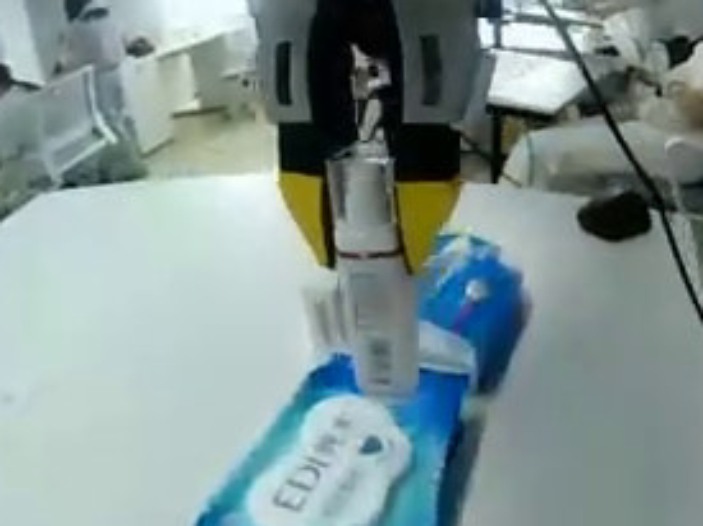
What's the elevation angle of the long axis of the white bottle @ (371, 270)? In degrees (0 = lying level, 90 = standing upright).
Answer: 79 deg
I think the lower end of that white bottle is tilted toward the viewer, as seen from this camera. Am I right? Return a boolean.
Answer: False
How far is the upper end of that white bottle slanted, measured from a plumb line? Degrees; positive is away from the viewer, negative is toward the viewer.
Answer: 10
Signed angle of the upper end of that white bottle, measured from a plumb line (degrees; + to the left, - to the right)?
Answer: 2
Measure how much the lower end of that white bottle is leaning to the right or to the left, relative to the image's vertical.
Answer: Right by 9 deg
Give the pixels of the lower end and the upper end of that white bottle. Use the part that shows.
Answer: (392, 399) and (351, 143)
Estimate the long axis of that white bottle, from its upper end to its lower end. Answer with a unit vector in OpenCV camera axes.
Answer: x=0.17, y=0.92, z=0.34
